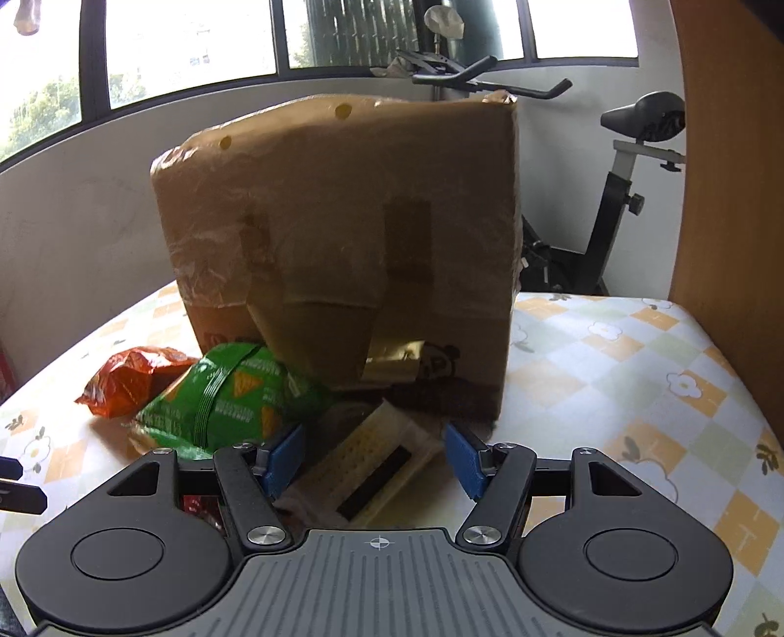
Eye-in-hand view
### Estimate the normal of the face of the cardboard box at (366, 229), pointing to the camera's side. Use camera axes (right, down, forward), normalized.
[-0.30, 0.47, -0.83]

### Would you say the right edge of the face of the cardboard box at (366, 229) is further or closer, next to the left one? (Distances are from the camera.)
Closer

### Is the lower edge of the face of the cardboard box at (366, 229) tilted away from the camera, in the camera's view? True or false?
True

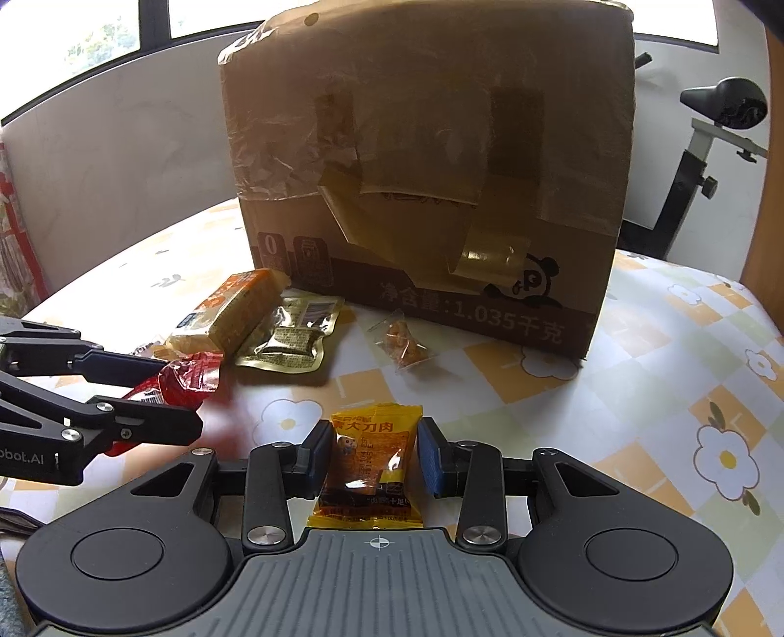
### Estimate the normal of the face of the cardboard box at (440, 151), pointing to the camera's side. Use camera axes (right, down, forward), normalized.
[-0.46, 0.52, -0.72]

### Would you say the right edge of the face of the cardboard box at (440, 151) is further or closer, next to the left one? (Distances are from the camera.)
Closer

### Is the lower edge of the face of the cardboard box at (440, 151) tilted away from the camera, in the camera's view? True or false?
True

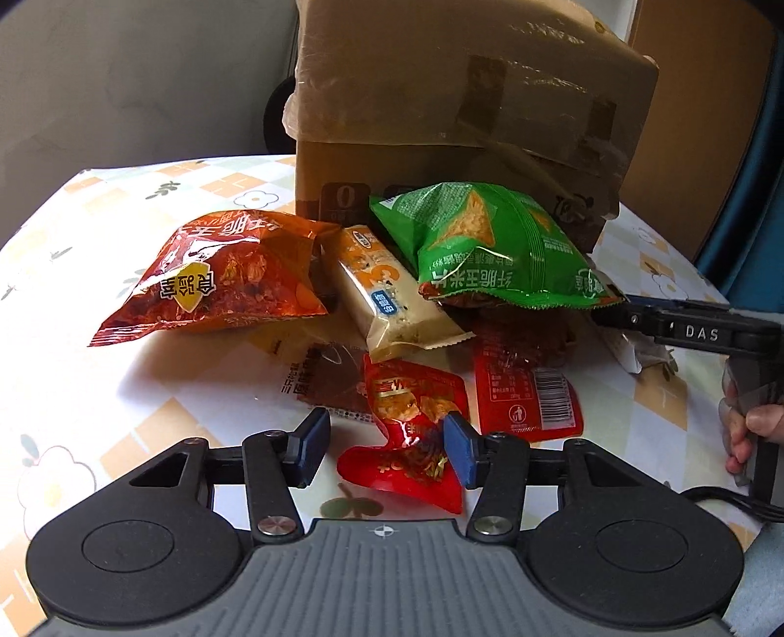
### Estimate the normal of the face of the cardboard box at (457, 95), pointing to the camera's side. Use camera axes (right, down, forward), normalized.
[0.19, 0.69, -0.69]

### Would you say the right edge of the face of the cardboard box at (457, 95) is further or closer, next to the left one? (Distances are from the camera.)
Further

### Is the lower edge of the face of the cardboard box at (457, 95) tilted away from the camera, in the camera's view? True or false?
True

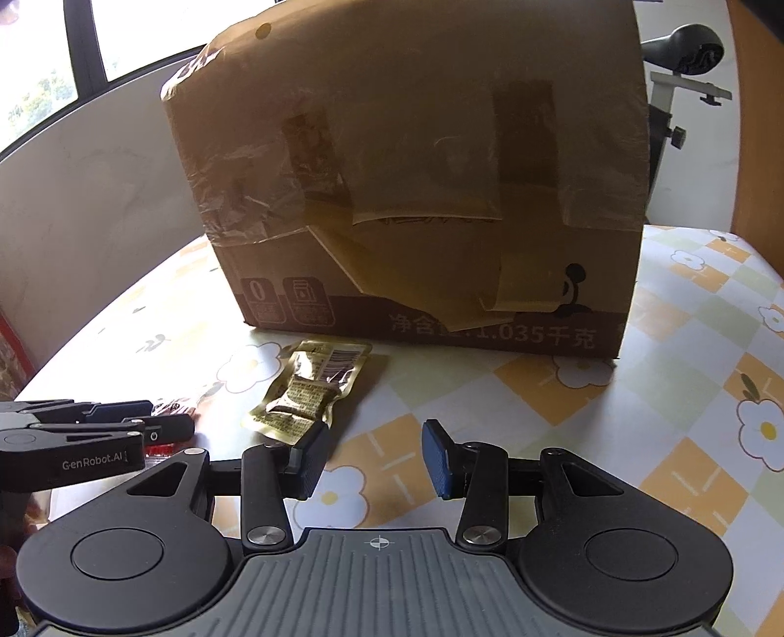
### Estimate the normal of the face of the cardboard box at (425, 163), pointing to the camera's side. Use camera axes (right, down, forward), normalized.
[-0.32, 0.60, -0.73]

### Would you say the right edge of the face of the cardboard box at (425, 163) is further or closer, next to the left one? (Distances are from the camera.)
Closer

